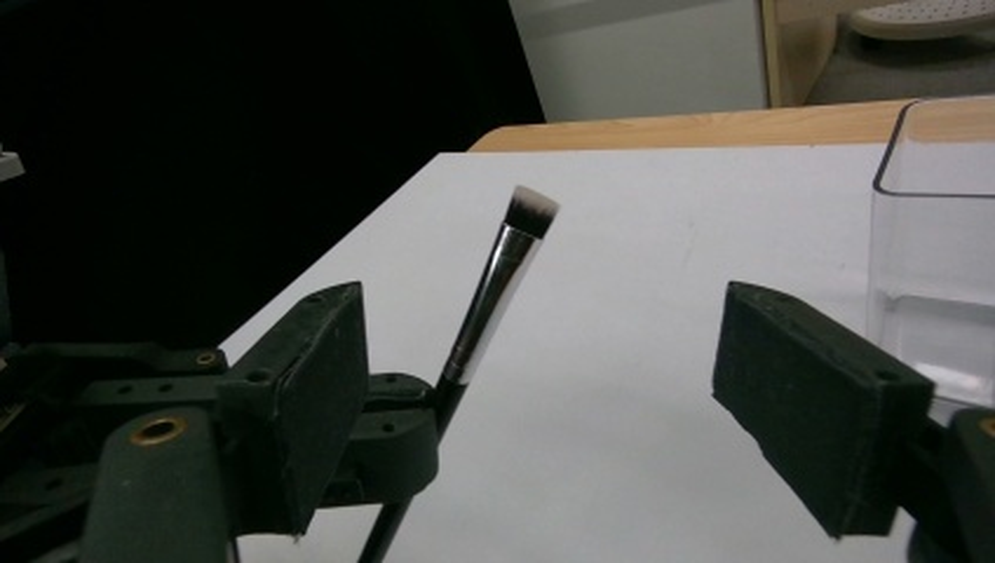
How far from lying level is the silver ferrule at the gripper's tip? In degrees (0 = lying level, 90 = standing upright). 43°.
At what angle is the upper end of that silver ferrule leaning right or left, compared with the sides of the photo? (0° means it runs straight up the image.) Right by 25°.
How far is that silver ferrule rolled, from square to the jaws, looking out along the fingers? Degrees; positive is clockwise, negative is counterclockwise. 22
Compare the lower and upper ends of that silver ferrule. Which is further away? The lower end.
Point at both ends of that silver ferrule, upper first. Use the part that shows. (522, 231) and (453, 381)
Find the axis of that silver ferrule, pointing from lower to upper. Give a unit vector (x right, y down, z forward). (0.39, -0.85, -0.36)
